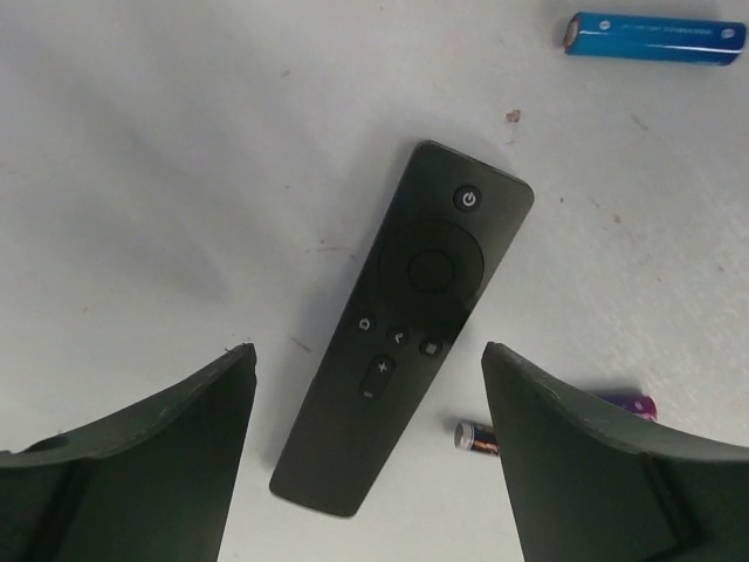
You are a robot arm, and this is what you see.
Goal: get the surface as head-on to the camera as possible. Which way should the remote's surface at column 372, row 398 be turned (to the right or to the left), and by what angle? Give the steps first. Normal (right, down, forward): x=-0.02, y=0.44, z=-0.90
Result: Turn it 2° right.
